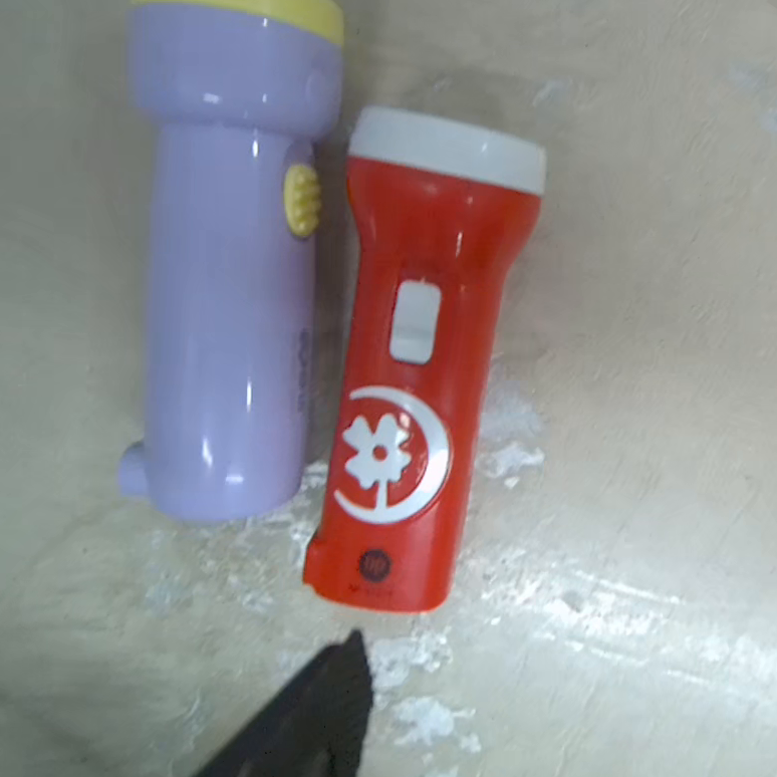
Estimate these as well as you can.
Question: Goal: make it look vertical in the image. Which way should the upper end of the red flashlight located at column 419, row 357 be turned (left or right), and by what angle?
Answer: turn it left by 7 deg

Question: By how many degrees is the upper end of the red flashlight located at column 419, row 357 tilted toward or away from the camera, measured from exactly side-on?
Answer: toward the camera by 15 deg

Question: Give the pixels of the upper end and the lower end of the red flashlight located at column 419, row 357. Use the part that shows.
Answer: column 450, row 120 and column 386, row 611

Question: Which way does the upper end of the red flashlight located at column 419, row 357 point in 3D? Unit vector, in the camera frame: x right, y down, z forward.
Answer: (0.10, -0.95, -0.28)

